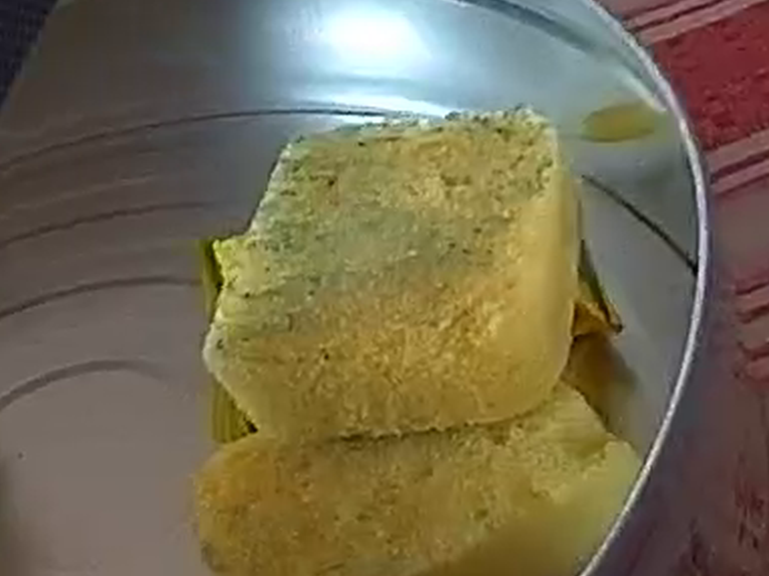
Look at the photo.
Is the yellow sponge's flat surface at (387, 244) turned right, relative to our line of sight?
nope
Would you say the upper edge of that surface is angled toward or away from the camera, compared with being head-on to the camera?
away
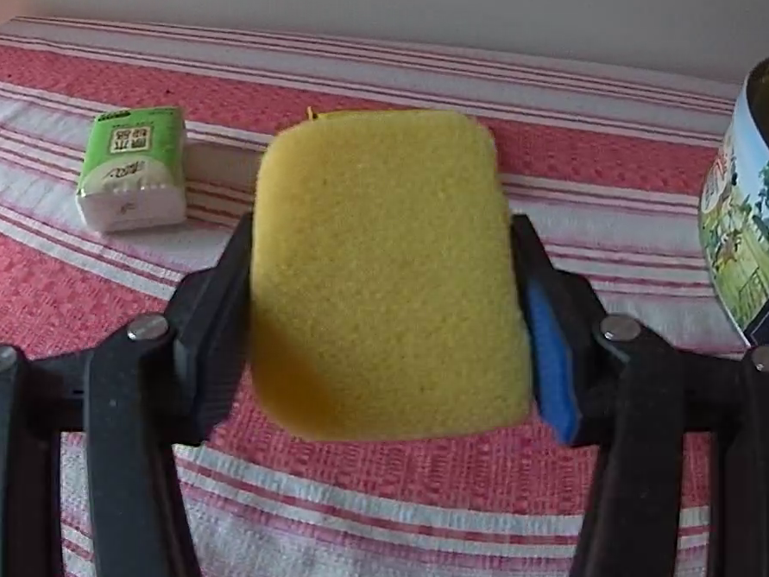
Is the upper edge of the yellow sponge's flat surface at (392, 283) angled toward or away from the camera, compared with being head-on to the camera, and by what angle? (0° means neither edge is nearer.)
17° away
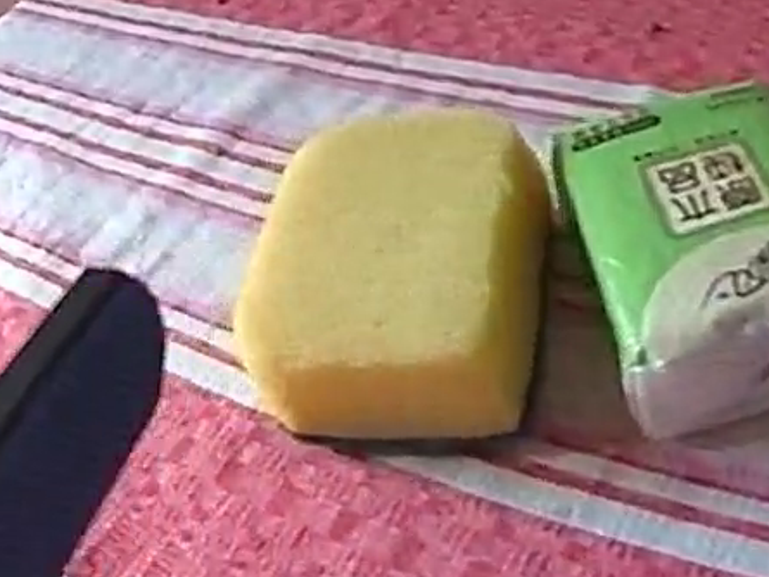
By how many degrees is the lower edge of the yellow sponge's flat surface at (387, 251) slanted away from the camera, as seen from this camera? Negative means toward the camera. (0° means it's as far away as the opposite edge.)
-45
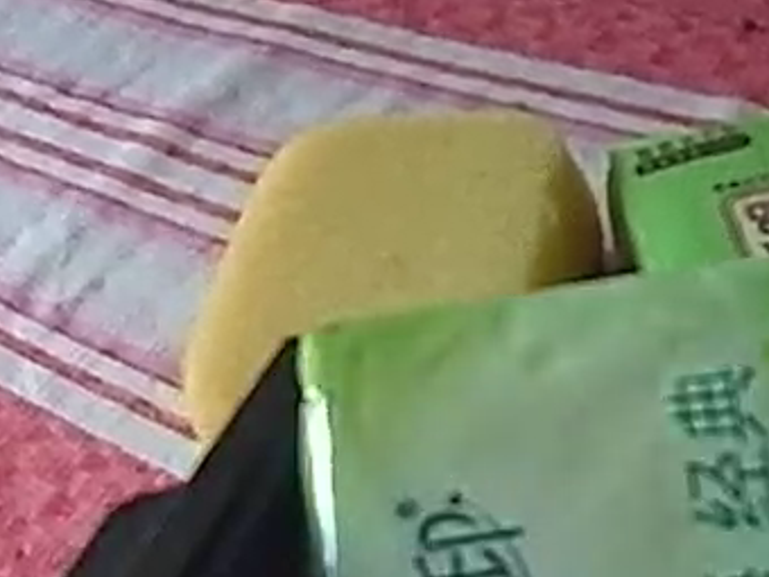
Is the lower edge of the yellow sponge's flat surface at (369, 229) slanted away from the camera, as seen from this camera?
nope
